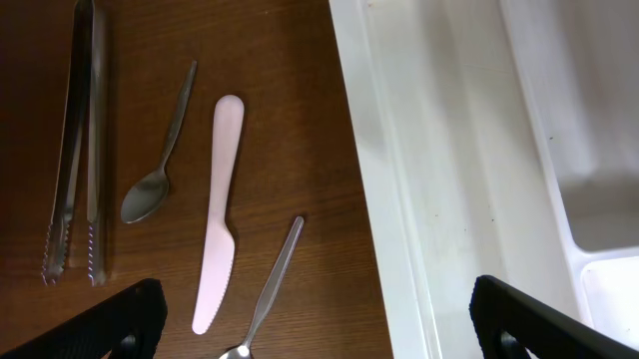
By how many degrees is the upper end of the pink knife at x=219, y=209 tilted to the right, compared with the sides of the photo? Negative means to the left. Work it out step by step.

Ends: upper x=228, y=94; lower x=210, y=333
Result: 4

